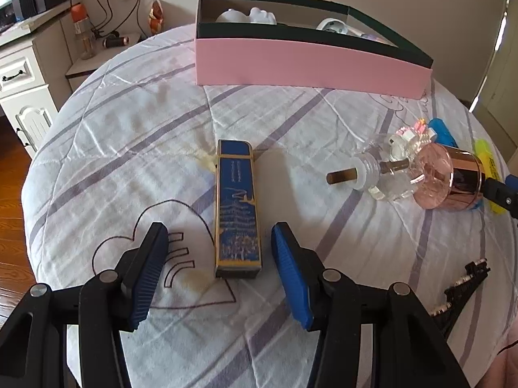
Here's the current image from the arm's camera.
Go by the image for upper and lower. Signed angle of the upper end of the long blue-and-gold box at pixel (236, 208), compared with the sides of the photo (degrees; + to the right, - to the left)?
-2
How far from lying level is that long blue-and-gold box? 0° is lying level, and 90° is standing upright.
1 degree.
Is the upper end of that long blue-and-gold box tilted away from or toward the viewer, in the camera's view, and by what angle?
37 degrees away from the viewer.
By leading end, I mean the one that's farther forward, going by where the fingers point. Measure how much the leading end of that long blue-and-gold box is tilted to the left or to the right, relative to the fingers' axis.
2 degrees to the right.
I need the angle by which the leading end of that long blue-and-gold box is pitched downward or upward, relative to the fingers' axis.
31 degrees upward.
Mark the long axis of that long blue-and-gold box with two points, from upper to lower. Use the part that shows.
(233, 138) and (237, 277)
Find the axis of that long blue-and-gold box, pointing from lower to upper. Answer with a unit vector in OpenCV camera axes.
x=-0.09, y=-0.80, z=0.60
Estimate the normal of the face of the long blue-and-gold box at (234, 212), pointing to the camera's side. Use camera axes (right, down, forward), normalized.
x=0.15, y=-0.60, z=-0.78
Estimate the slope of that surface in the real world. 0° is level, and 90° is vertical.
1 degree.
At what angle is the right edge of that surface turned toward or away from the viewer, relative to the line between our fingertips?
1 degree away from the viewer.
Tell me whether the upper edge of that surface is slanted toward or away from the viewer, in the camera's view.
Away from the viewer.
